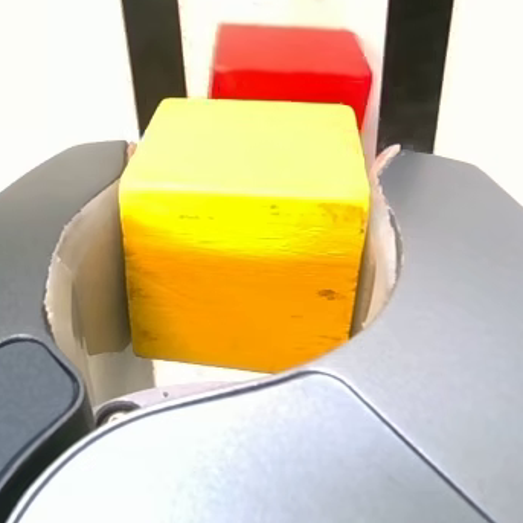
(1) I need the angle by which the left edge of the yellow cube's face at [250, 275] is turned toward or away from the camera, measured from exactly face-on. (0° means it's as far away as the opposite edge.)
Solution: 4° away from the camera.
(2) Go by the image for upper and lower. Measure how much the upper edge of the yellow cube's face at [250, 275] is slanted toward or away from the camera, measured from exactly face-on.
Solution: 34° toward the camera.
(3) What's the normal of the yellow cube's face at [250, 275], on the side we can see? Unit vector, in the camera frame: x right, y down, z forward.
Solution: (-0.04, 0.54, -0.84)
